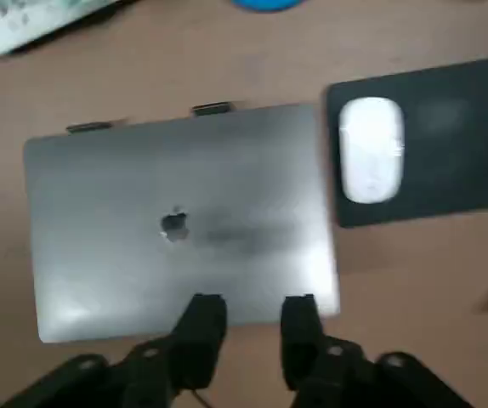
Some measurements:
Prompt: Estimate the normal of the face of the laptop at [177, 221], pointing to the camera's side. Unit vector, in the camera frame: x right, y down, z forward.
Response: x=-0.14, y=-0.04, z=-0.99

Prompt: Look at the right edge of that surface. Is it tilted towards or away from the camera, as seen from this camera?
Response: towards

